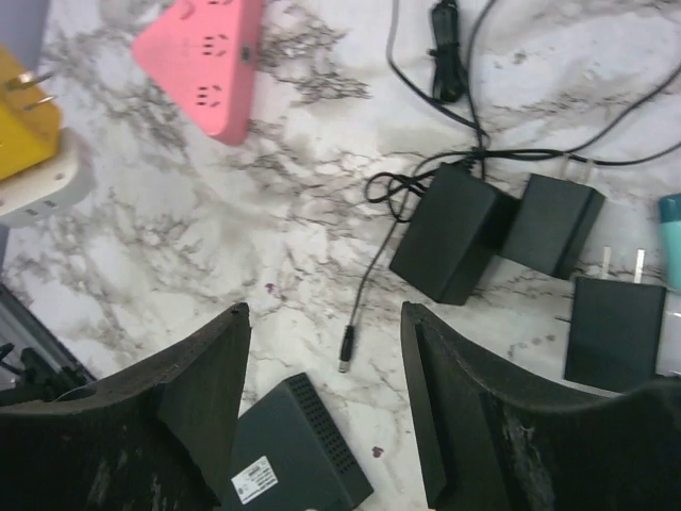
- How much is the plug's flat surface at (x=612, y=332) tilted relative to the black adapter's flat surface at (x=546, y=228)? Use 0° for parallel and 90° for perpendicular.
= 5°.
